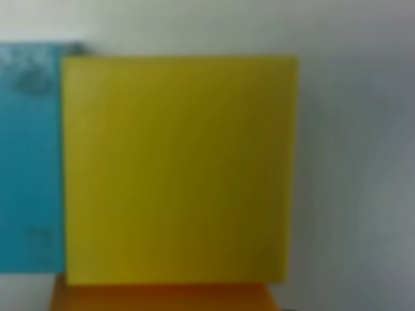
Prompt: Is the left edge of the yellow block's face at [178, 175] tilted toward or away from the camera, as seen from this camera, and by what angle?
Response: Toward by 5 degrees

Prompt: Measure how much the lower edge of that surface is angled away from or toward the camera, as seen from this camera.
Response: Away by 9 degrees

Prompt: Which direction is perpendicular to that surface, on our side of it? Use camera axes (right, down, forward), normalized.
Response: x=0.14, y=0.12, z=-0.98

